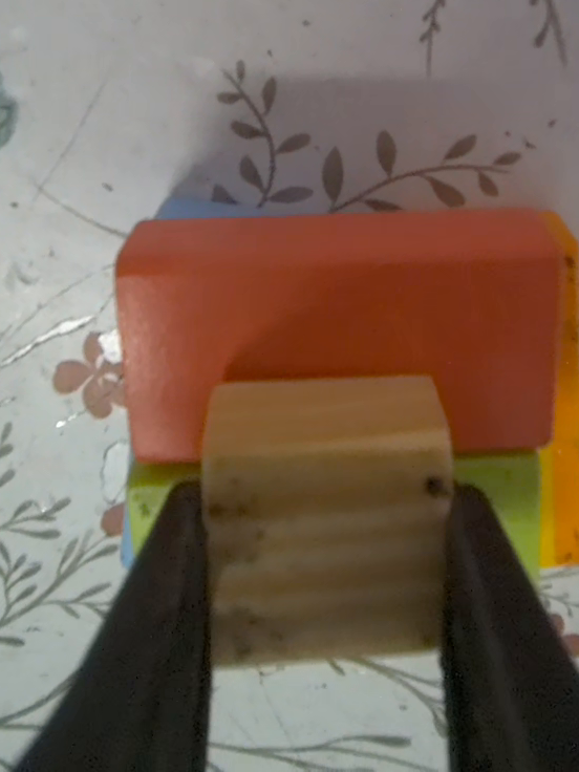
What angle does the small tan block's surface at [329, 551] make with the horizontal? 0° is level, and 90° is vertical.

4°

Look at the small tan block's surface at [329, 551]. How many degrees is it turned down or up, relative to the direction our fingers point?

up by 15°

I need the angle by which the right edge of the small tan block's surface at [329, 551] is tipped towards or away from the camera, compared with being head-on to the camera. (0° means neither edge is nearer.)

away by 4°

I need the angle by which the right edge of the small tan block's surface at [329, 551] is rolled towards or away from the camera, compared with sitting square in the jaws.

away by 2°

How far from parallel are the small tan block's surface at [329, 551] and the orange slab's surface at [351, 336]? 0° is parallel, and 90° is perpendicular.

3°

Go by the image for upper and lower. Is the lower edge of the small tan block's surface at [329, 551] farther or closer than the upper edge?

farther

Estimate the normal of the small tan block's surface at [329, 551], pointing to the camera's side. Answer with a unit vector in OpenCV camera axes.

x=0.00, y=0.52, z=-0.86

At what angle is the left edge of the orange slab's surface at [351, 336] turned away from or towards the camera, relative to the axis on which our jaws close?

0°

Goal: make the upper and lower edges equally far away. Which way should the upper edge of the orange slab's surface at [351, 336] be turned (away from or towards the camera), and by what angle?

turn it away from the camera by 30°

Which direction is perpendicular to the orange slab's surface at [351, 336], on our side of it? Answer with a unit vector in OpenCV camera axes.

x=-0.03, y=0.55, z=-0.84

